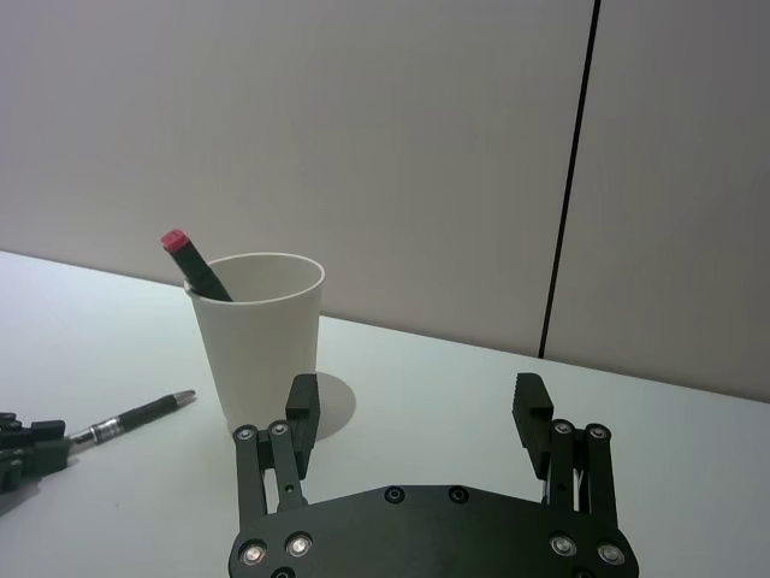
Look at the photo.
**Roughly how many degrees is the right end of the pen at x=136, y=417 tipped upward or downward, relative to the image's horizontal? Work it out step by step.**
Ends: right x=195, y=393; left x=69, y=445
Result: 23° up

